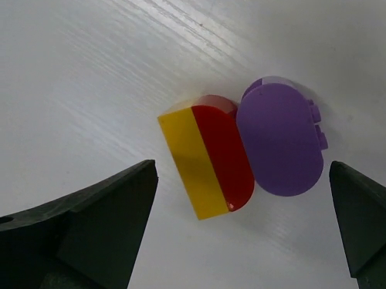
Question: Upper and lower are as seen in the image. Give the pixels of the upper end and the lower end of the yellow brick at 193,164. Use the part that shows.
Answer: 174,110 and 212,218

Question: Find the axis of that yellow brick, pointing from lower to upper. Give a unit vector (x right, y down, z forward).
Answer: x=-0.31, y=-0.92, z=-0.25

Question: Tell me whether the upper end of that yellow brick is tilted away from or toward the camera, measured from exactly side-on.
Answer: Toward

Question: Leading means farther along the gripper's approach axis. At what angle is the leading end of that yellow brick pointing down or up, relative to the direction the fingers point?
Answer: 56 degrees up

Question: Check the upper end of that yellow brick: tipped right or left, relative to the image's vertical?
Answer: Left

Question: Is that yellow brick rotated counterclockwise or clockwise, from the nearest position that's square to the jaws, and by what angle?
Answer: 18 degrees counterclockwise

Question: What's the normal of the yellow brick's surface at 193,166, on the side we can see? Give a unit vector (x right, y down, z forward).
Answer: x=-0.23, y=0.33, z=-0.92

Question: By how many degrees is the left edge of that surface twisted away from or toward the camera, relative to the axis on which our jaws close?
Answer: 2 degrees away

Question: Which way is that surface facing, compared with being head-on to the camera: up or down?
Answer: Down

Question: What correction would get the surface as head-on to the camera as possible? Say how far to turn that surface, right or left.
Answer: Turn it 14 degrees right

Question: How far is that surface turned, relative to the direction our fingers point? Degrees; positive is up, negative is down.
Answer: 34

